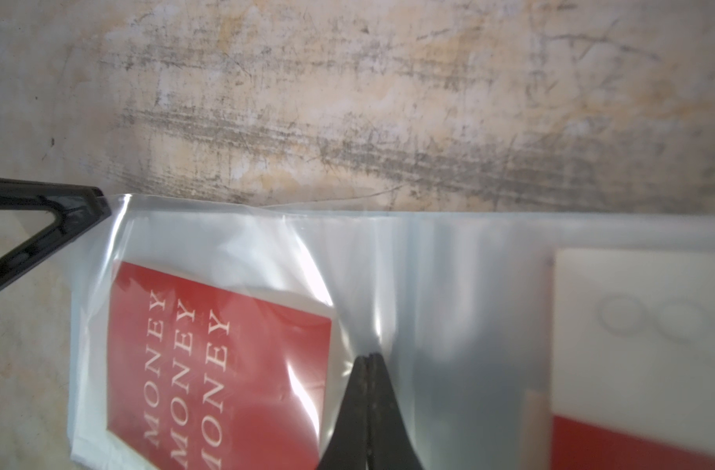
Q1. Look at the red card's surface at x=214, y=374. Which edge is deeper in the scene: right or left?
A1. The left edge

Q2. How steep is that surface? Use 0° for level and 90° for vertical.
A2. 2 degrees

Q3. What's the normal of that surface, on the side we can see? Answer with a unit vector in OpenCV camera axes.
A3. x=-0.39, y=-0.03, z=-0.92

